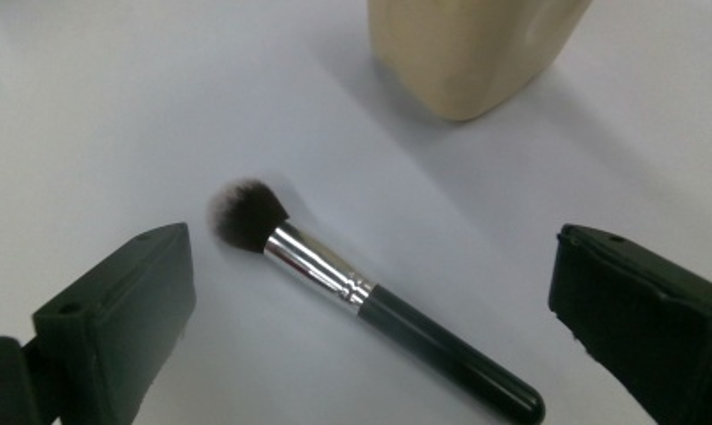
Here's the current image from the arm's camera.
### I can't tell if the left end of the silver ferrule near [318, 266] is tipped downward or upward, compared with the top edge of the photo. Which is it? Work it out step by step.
Ends: left [271, 234]; right [365, 299]
Result: Upward

